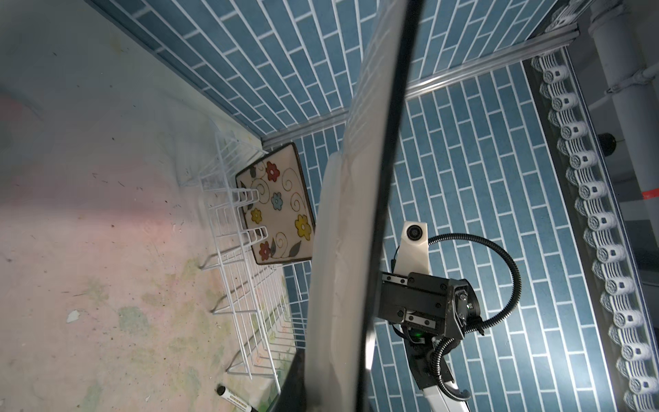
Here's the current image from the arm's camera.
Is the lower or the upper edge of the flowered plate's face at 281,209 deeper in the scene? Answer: lower
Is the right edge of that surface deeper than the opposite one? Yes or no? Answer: no
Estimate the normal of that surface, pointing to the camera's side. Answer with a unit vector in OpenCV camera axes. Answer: (-0.54, 0.16, -0.83)
